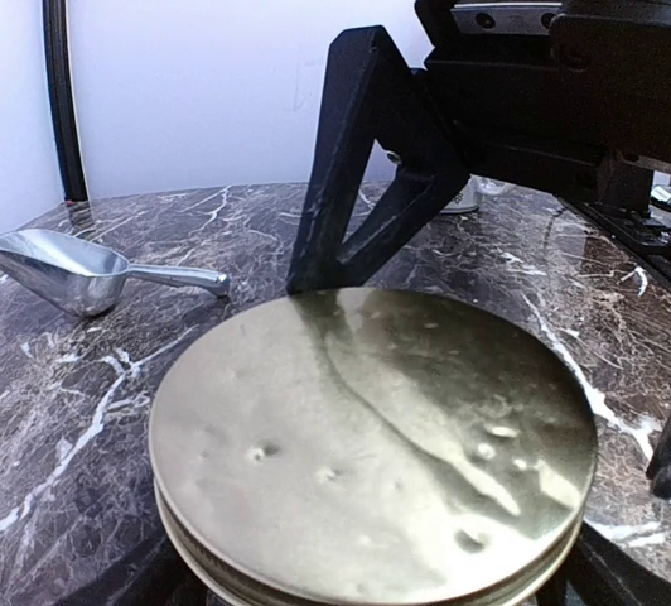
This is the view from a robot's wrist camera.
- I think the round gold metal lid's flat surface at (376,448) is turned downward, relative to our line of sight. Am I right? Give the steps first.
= Normal (right, down, forward): (-0.03, -0.85, -0.52)
Result: no
